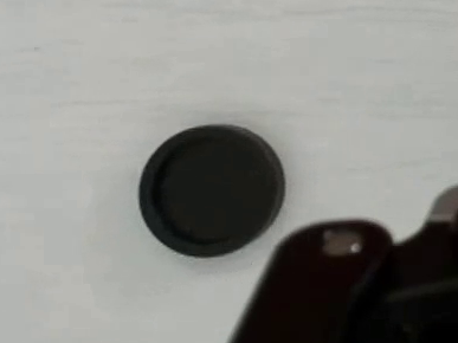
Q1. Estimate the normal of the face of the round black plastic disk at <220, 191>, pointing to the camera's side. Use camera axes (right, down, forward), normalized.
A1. [-0.33, 0.09, -0.94]

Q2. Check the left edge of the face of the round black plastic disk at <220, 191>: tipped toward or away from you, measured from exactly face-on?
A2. away from me

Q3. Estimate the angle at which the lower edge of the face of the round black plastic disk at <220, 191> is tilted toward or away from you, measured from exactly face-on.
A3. 6° away from me

